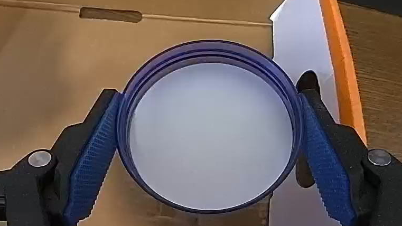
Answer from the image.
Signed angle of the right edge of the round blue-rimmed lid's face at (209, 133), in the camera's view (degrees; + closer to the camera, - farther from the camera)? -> 2
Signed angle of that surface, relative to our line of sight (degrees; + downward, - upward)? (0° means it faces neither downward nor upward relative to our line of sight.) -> -13
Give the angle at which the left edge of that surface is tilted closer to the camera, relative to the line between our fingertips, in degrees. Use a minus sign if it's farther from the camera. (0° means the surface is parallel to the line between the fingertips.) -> -2
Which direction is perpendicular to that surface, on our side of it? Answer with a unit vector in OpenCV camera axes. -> [-0.05, -0.29, -0.96]
